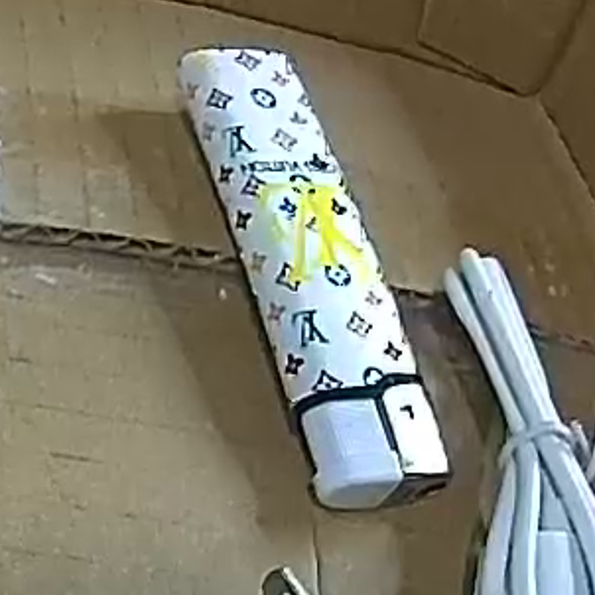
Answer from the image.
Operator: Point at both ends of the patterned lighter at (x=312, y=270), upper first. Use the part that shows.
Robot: (x=212, y=43) and (x=394, y=506)
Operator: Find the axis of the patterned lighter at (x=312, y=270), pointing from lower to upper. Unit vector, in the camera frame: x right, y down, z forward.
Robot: (-0.30, -0.83, 0.46)
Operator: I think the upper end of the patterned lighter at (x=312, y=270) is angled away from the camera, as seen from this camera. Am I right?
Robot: yes
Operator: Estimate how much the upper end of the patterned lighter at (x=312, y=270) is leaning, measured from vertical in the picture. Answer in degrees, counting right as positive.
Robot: -21
